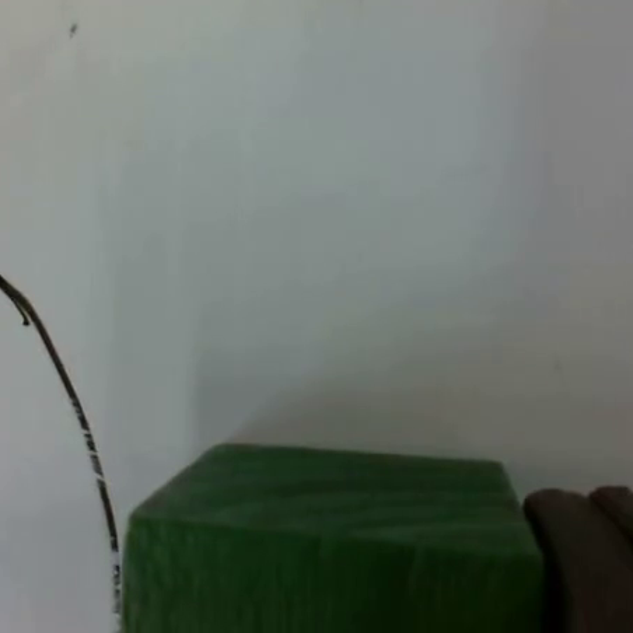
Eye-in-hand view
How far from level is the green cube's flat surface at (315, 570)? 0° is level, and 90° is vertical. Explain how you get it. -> Normal (right, down, forward): (-0.16, -0.03, -0.99)
Up: (-0.14, 0.01, -0.99)
Result: 3 degrees
